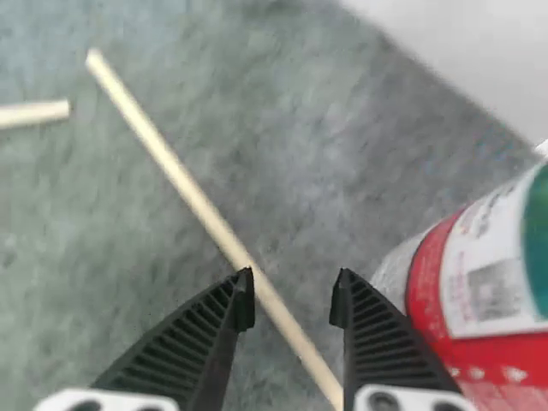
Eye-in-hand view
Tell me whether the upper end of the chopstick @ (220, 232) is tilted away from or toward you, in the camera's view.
Away from me.
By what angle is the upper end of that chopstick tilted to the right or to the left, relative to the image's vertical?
36 degrees to the left.
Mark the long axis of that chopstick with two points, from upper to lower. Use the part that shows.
(87, 51) and (347, 405)
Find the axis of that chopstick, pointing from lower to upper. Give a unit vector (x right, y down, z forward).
[-0.60, -0.76, 0.25]
